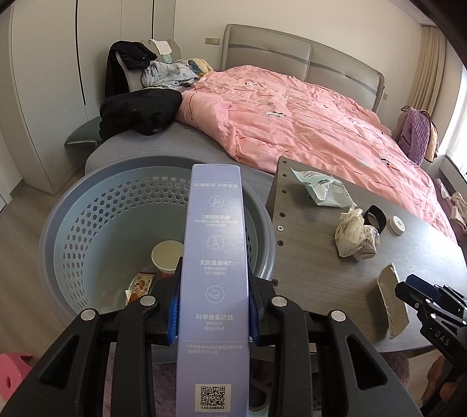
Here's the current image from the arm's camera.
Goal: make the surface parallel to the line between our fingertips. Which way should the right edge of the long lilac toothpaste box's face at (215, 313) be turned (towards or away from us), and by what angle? 0°
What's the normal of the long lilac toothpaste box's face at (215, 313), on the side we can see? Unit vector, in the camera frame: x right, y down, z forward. (0.10, -0.61, -0.79)
